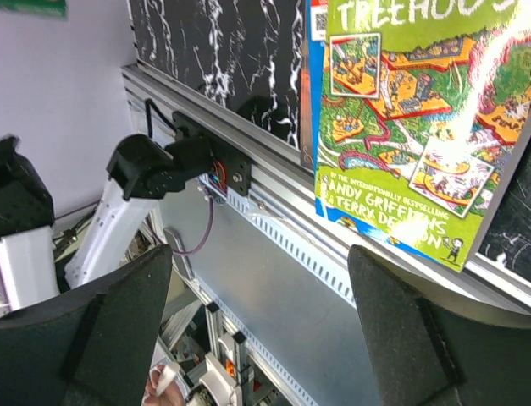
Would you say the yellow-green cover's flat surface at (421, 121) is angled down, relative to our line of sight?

Yes

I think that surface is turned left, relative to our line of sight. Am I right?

Yes

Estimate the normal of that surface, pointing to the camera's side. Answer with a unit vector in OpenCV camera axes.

[-0.76, 0.39, -0.52]

